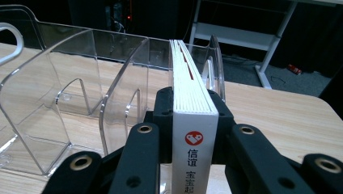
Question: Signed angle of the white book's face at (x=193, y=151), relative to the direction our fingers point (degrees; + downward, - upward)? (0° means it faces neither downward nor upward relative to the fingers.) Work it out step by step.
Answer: Normal (right, down, forward): x=0.02, y=0.38, z=-0.92
Fingers: x=-0.01, y=-0.31, z=0.95
Result: 4

